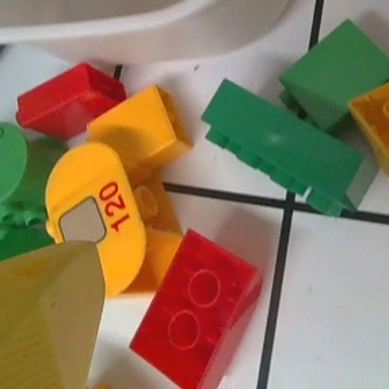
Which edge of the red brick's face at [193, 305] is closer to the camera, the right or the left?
the right edge
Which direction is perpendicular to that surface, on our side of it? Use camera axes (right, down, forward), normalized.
x=-0.49, y=-0.14, z=-0.86
